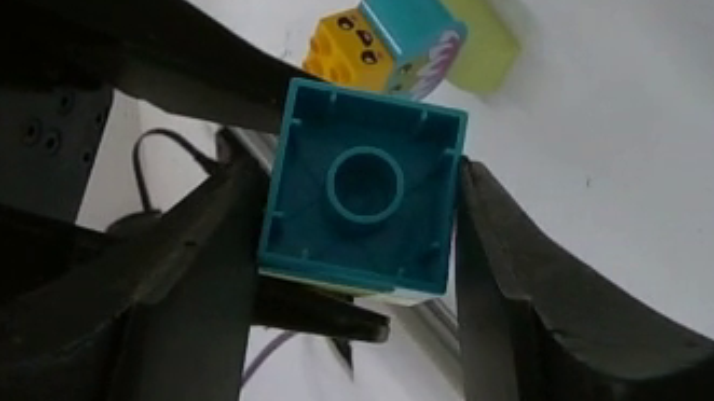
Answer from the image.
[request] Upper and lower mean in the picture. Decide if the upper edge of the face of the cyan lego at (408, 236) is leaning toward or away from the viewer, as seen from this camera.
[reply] away
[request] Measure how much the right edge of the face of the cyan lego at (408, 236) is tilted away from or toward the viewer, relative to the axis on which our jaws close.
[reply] 3° away
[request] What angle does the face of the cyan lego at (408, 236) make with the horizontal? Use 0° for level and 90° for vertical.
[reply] 70°
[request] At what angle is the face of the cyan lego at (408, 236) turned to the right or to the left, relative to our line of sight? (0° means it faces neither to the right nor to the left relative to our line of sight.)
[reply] 4° right
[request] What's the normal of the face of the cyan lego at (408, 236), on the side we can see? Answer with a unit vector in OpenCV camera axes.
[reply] x=0.01, y=-0.19, z=-0.98
